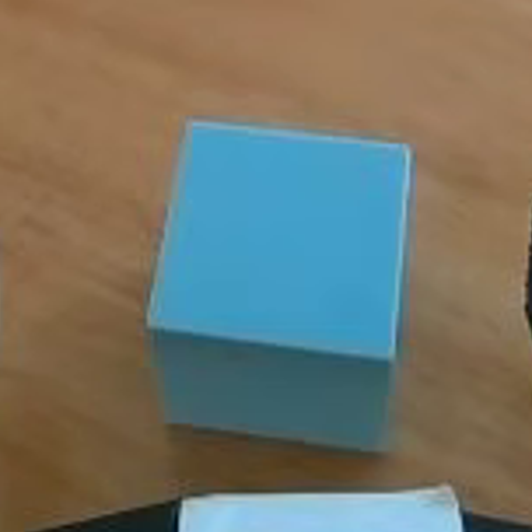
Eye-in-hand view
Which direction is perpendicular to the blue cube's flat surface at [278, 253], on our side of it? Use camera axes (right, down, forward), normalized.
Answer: x=-0.02, y=-0.45, z=-0.89
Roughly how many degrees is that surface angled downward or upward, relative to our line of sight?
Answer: 28° up.
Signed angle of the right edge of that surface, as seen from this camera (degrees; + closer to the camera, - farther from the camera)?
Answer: 1
